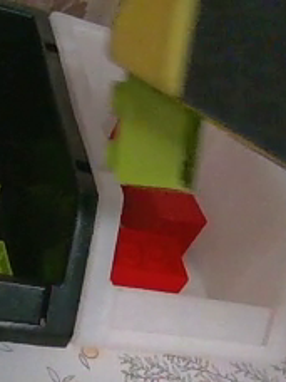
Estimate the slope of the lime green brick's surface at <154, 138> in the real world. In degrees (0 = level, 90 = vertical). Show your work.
Normal (right, down, forward): [-0.27, 0.01, -0.96]
Up: [0.42, -0.73, -0.54]
Result: 66°
